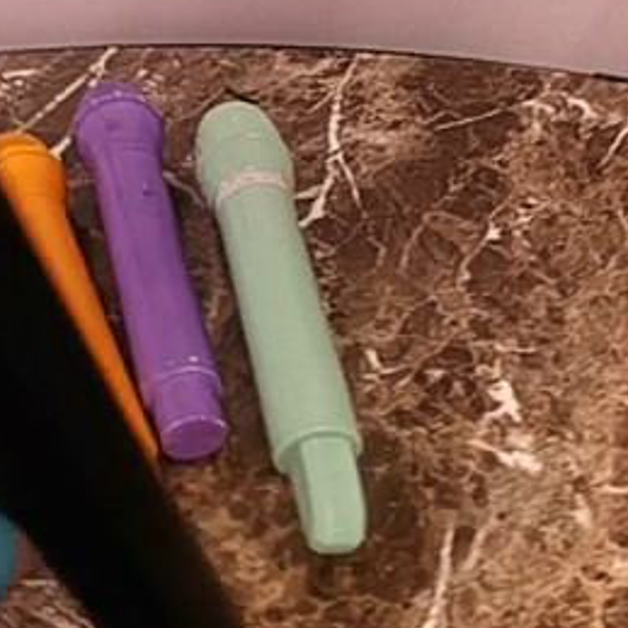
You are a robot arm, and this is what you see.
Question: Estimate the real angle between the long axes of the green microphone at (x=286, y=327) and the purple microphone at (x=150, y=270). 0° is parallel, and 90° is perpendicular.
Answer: 4°

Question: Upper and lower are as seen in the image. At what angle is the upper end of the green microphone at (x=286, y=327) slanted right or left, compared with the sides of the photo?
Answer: left by 15°

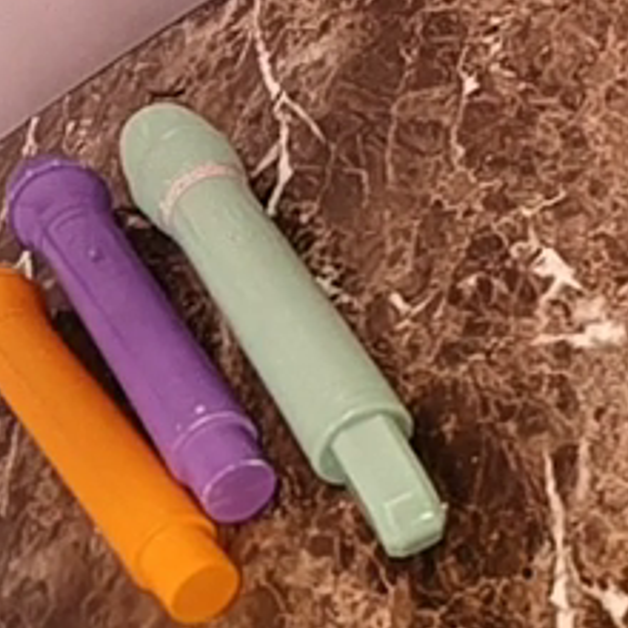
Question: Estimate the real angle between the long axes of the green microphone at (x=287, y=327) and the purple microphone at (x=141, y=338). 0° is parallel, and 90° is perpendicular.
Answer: 4°

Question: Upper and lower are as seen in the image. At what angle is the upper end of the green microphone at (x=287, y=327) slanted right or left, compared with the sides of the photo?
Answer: left by 33°

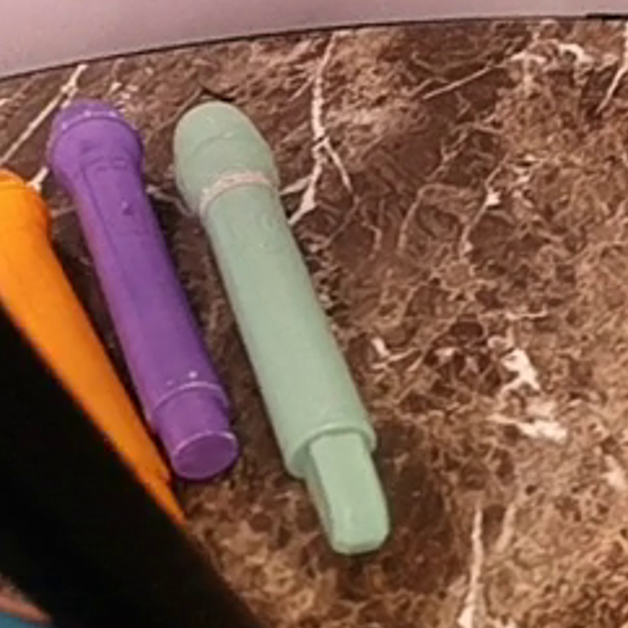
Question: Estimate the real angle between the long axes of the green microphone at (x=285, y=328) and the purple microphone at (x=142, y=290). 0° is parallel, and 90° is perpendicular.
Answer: 5°

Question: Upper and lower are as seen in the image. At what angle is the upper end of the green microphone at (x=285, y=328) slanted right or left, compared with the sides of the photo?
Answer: left by 20°

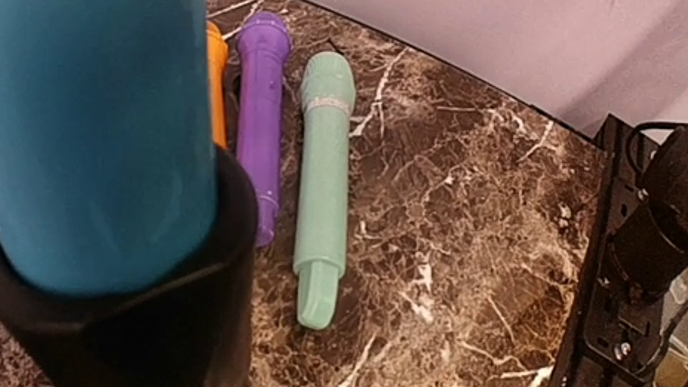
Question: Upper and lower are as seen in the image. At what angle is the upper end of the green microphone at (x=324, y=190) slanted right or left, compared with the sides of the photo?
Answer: right by 2°

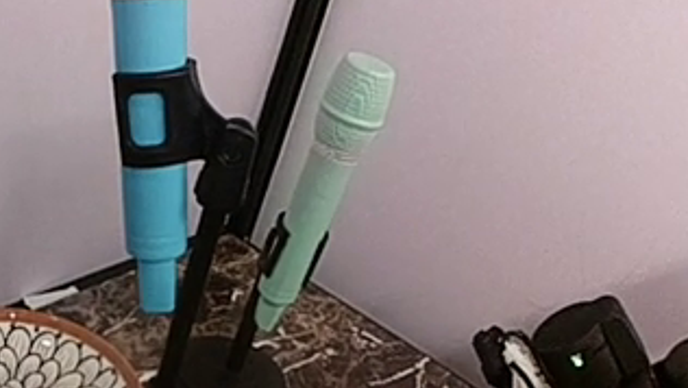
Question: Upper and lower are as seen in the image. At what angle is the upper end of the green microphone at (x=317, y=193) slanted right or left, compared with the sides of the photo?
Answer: right by 23°

